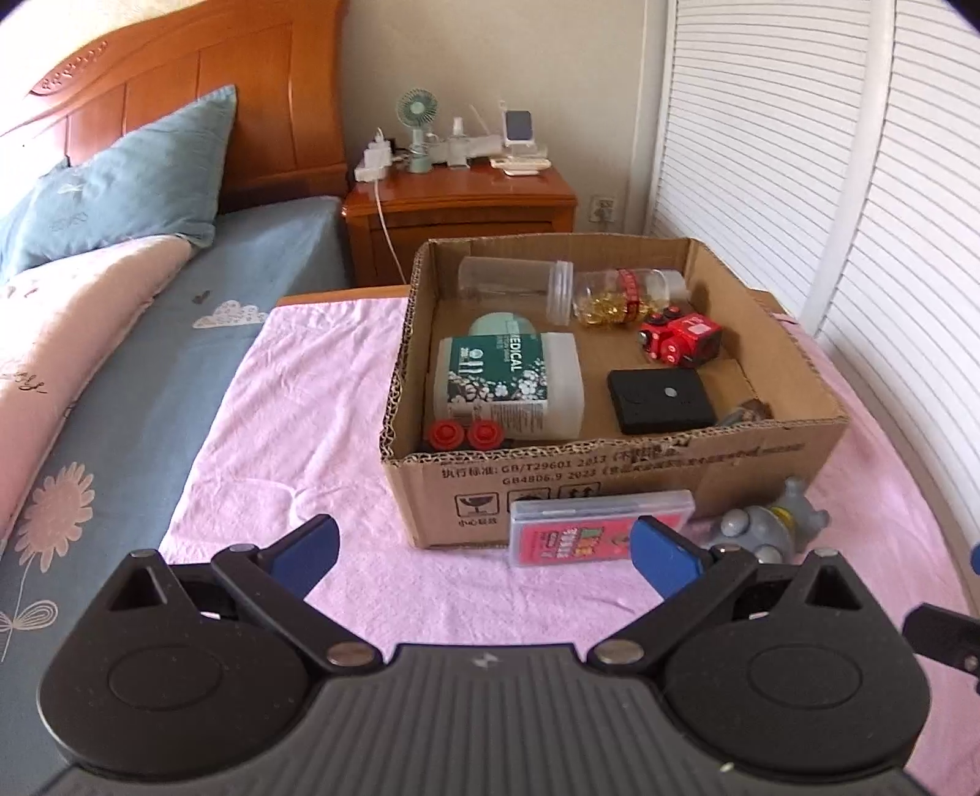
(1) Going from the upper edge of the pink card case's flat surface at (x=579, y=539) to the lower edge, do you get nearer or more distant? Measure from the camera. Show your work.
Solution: Normal (right, down, forward): x=0.03, y=0.72, z=-0.69
Result: More distant
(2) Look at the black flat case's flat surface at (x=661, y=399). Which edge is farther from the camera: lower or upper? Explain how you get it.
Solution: Normal (right, down, forward): x=-0.04, y=-0.68, z=-0.73
Result: The upper edge
